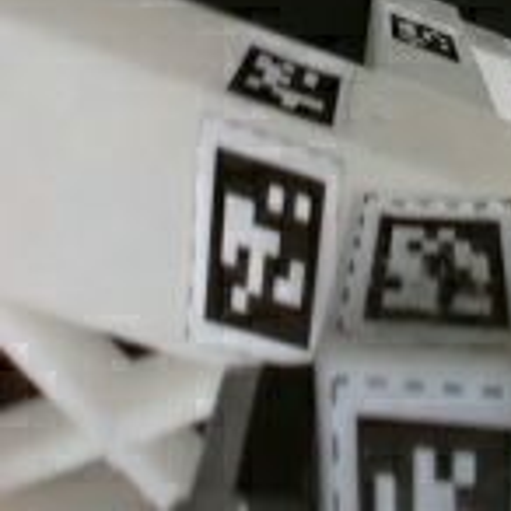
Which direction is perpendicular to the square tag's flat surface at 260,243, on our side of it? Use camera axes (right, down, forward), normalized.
x=-0.21, y=0.42, z=-0.89
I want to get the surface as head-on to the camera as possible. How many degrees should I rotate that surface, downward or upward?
Turn it 24 degrees up
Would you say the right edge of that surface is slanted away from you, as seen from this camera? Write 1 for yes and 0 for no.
0
